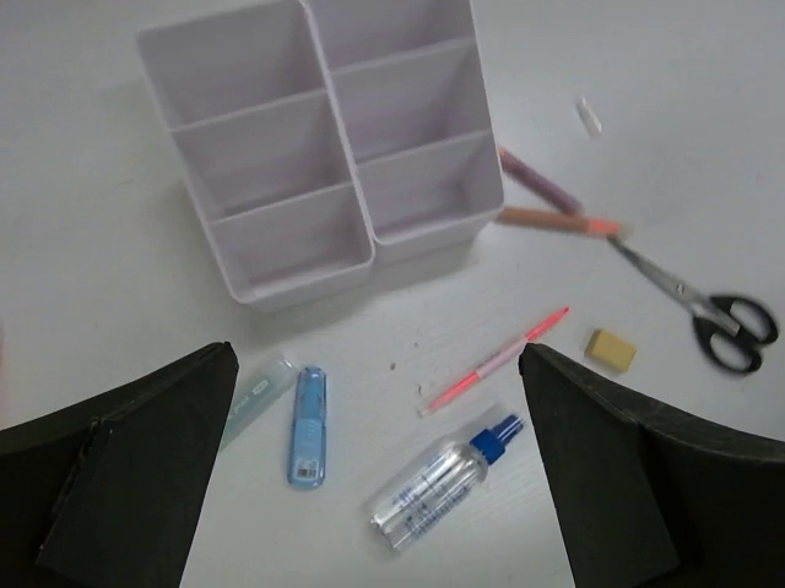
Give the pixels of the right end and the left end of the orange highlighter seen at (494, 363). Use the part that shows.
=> (569, 307) and (421, 416)
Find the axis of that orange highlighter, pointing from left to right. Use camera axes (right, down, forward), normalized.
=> [0.82, -0.56, 0.14]
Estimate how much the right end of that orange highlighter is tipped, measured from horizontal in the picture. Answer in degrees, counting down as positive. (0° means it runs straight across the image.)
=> -36
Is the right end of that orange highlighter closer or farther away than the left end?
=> Farther away
